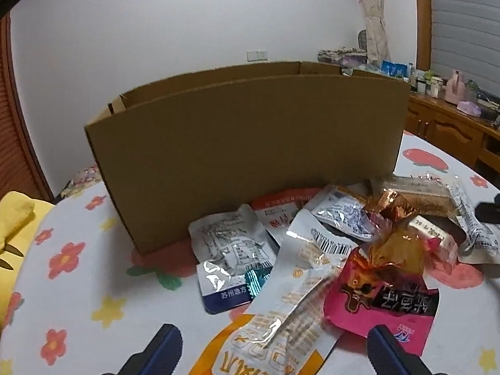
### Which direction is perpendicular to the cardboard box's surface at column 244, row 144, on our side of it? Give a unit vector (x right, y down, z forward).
[0.38, 0.49, -0.79]

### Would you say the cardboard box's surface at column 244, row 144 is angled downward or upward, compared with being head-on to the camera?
Downward

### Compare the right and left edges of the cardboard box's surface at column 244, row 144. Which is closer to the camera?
The left edge

